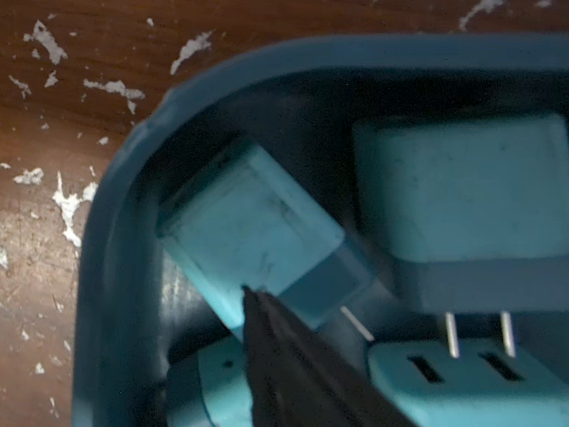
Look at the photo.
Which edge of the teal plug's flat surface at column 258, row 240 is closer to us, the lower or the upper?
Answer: The upper edge
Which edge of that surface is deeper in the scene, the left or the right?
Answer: The right edge
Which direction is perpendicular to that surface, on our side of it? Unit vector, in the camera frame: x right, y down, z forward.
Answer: [0.22, 0.27, -0.94]
